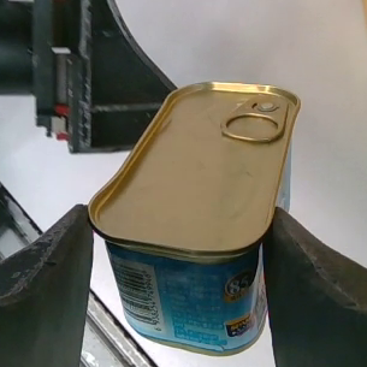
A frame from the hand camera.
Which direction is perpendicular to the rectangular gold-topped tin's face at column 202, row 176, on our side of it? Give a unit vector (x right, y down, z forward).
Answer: x=-0.07, y=-0.77, z=-0.63
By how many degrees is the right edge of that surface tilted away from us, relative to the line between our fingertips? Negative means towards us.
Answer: -5
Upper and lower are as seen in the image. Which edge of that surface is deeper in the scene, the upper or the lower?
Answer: the upper edge
